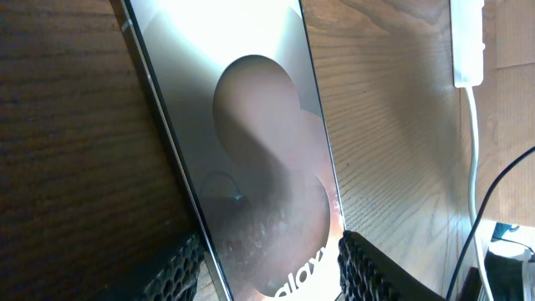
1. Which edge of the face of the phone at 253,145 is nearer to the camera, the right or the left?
Left
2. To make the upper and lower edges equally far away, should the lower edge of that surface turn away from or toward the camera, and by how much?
Turn it 2° away from the camera
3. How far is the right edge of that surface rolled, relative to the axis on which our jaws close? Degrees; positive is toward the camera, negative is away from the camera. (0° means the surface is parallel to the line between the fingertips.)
-43
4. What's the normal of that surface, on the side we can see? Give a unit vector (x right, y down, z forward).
(0.67, -0.01, -0.74)
